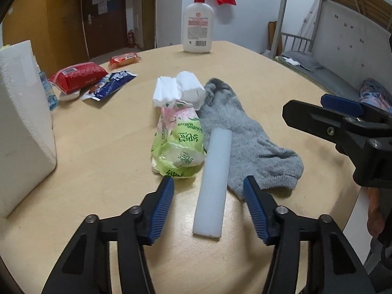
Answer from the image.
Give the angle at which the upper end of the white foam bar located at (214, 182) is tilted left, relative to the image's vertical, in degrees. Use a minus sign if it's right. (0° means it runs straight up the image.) -9
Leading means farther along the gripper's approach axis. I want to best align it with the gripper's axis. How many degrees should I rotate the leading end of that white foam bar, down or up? Turn it down by 34°
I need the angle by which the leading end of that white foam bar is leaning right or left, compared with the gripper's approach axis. Right by 12°
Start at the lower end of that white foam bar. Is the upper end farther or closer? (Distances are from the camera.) Farther
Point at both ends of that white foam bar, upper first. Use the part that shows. (222, 128) and (205, 236)
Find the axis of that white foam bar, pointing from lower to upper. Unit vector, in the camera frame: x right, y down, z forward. [0.21, -0.78, 0.59]
